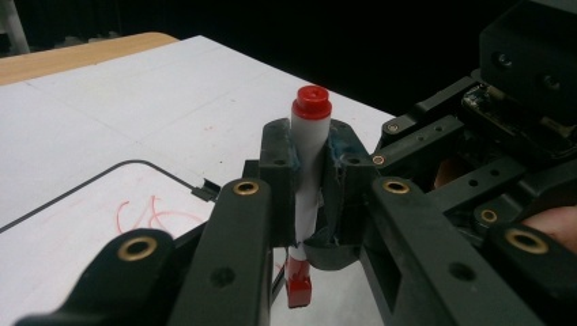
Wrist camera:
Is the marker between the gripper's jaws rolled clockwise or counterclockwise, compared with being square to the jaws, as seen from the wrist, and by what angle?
Clockwise by 4 degrees
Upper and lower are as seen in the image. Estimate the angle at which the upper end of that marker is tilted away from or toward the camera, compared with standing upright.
Away by 8 degrees
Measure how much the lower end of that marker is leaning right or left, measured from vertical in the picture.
Left by 6 degrees
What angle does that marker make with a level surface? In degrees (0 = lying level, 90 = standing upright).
76 degrees
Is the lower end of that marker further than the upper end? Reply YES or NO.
YES
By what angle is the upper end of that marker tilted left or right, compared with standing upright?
Left by 12 degrees
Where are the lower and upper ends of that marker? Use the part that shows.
[293, 307] and [318, 86]
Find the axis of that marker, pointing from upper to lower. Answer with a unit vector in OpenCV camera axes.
x=-0.07, y=0.89, z=0.46
